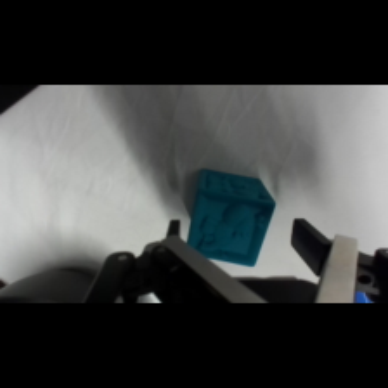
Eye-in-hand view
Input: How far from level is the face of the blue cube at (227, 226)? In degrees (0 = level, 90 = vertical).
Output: 1°
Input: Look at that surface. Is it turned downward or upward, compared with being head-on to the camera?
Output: downward
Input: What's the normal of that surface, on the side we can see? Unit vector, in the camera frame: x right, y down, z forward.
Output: x=-0.09, y=0.33, z=-0.94
